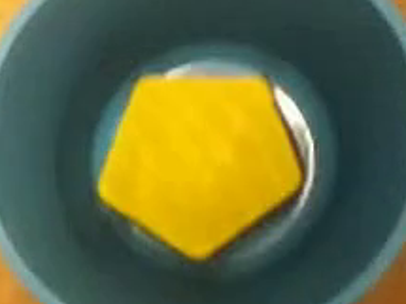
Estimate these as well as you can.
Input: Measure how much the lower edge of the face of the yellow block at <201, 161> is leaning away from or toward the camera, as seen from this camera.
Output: 0 degrees
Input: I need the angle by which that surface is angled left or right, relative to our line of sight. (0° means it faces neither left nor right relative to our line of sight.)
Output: 8 degrees right
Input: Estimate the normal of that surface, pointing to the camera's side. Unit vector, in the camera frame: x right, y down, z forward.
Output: (0.15, -0.01, -0.99)
